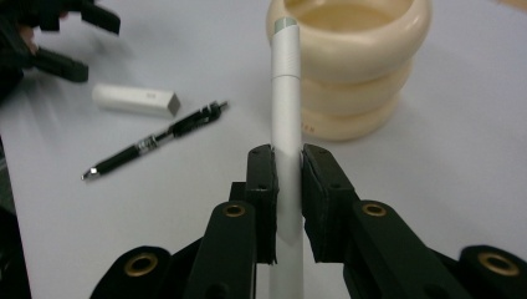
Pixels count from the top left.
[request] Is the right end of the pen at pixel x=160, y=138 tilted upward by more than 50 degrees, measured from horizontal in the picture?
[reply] No
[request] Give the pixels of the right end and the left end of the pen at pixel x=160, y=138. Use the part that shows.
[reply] x=227, y=104 and x=81, y=178
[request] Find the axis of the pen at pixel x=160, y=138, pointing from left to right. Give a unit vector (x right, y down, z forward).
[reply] [0.87, -0.47, 0.15]
